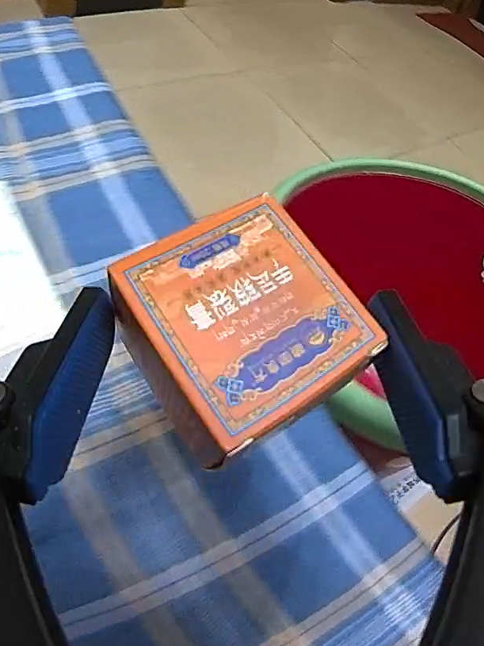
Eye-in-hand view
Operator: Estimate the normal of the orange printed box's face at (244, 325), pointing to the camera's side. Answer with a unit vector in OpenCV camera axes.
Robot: [0.13, -0.33, -0.94]
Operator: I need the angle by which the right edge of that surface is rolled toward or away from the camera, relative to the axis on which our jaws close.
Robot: 7 degrees away
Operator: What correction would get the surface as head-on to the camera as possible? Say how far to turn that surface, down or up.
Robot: turn it 19 degrees down
